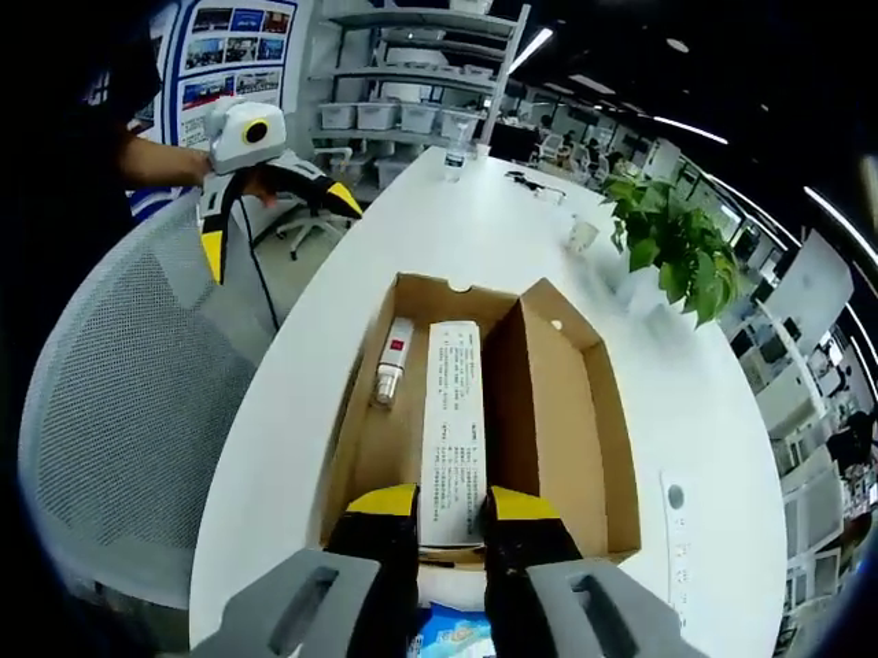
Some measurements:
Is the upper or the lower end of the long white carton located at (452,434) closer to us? The lower end.
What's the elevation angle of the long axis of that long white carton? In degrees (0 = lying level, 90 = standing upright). 1 degree.
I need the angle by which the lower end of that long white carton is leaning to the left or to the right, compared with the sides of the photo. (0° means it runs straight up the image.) 1 degree to the left.
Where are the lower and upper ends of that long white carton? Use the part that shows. (449,547) and (455,320)
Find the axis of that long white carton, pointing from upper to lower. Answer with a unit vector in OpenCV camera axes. x=-0.05, y=0.74, z=-0.68
